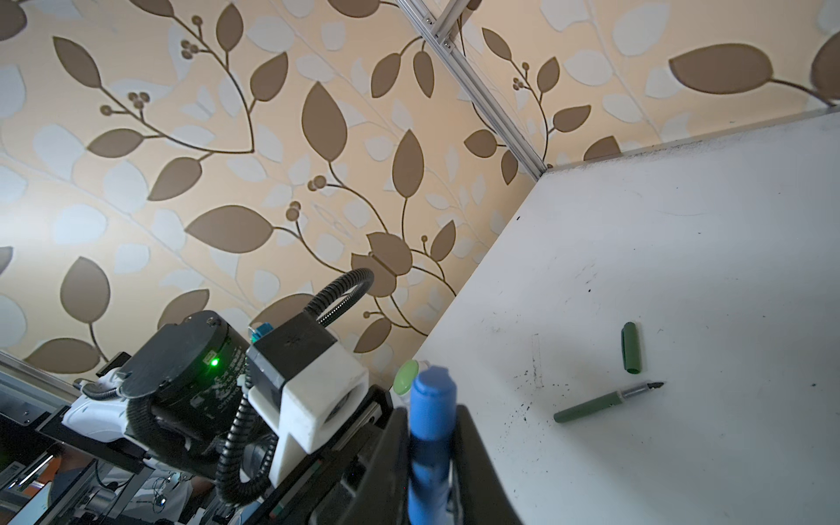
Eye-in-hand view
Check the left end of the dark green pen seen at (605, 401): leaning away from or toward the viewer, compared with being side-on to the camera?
away
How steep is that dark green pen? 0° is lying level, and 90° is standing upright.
1°
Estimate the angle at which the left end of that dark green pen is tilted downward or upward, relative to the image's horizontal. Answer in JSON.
{"direction": "down", "degrees": 20}
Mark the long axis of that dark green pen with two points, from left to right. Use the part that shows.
(554, 420) and (662, 380)
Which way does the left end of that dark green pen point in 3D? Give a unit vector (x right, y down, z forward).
x=-0.68, y=0.54, z=0.50
